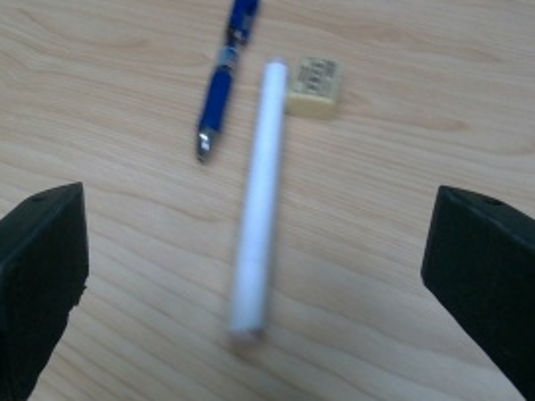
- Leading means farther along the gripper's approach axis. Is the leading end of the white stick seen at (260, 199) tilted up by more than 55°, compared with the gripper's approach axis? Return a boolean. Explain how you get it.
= Ends: upper (279, 60); lower (241, 339)
Axis, lower to upper (right, down, forward): [0.10, -0.81, 0.58]
Fingers: [-0.12, -0.33, 0.93]
Result: False
